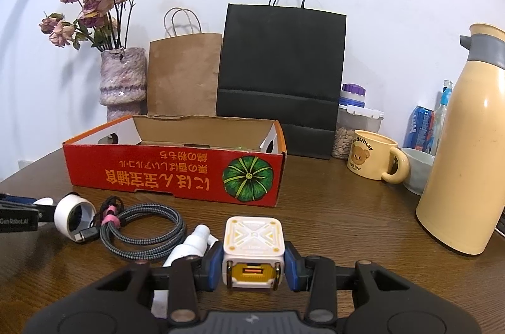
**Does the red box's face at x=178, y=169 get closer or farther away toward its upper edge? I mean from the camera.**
closer

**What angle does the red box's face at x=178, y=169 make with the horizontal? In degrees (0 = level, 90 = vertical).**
87 degrees

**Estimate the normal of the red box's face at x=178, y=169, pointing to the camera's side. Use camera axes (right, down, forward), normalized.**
[-0.06, 0.41, -0.91]

